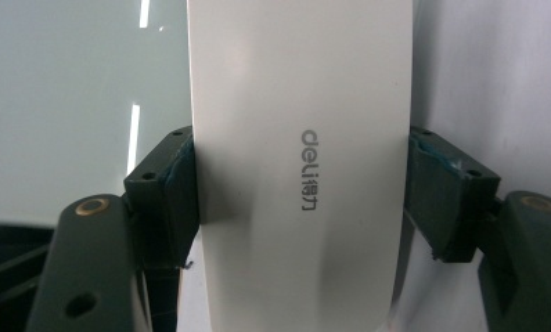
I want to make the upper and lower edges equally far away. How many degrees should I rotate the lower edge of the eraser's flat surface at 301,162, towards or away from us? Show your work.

Normal (right, down, forward): [0.04, 0.14, -0.99]
Result: turn it towards us by 7 deg

